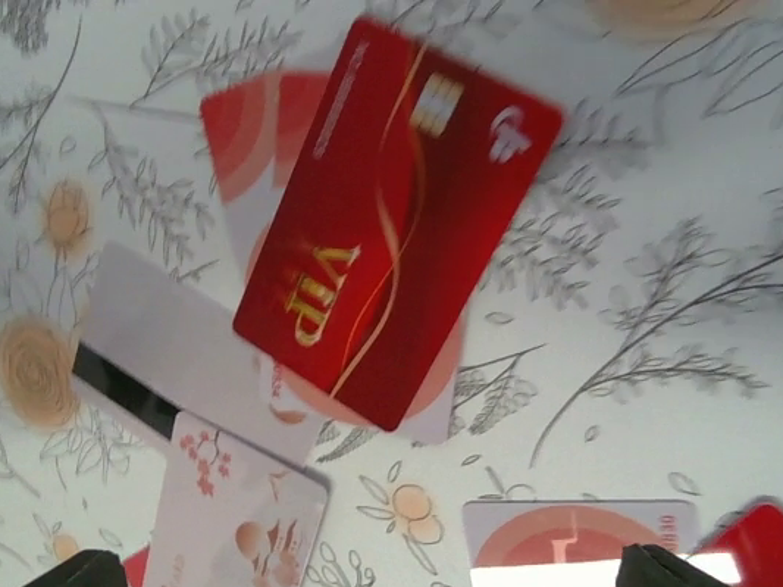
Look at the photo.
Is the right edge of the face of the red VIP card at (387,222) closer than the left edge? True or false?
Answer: True.
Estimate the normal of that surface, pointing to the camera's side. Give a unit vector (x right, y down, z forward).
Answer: (-0.35, 0.10, -0.93)
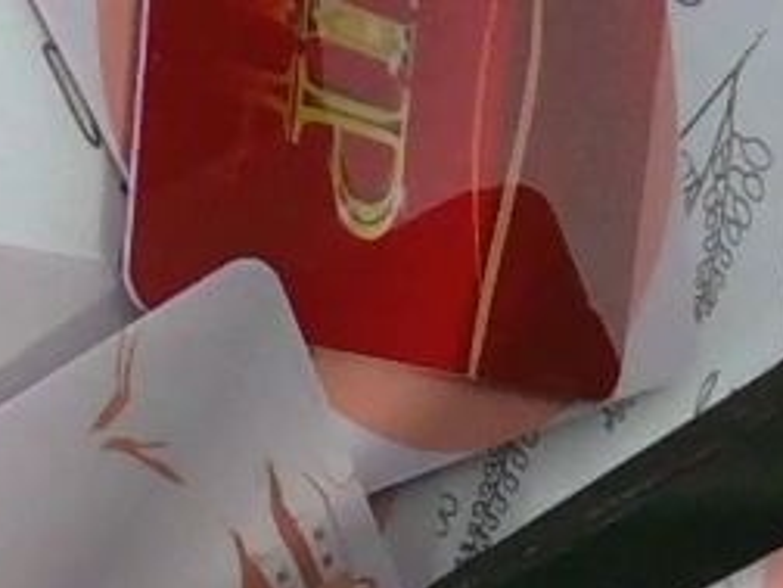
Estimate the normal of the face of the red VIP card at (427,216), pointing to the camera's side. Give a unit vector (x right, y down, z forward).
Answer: (0.70, -0.06, -0.72)
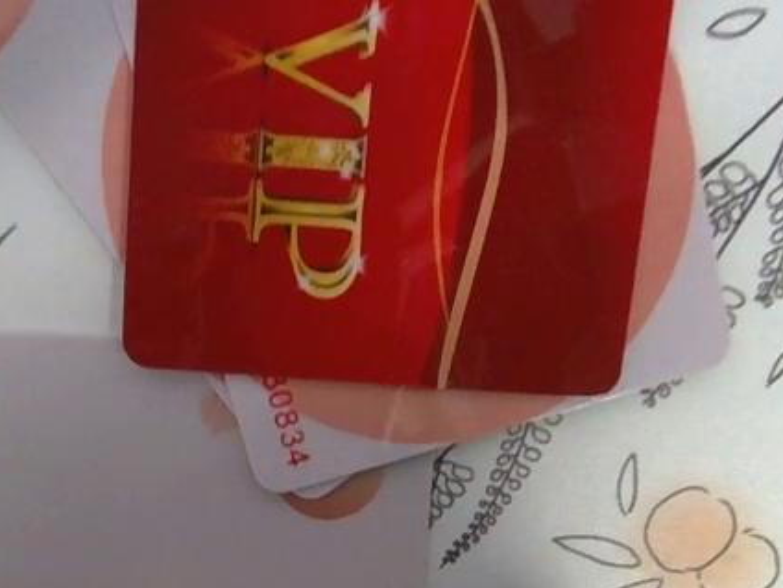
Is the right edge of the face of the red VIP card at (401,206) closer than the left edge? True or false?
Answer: False.
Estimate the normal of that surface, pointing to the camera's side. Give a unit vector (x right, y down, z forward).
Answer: (0.16, 0.00, -0.99)
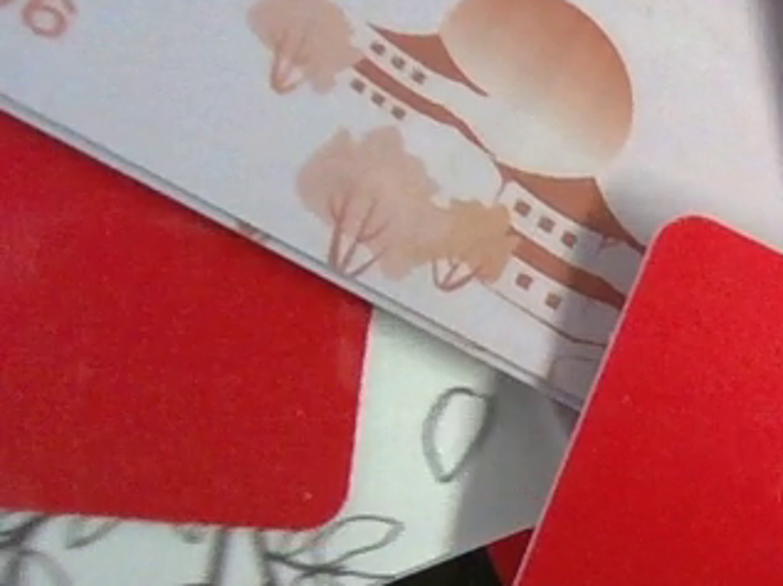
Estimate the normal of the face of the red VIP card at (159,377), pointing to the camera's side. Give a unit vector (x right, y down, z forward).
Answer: (0.14, -0.08, -0.99)
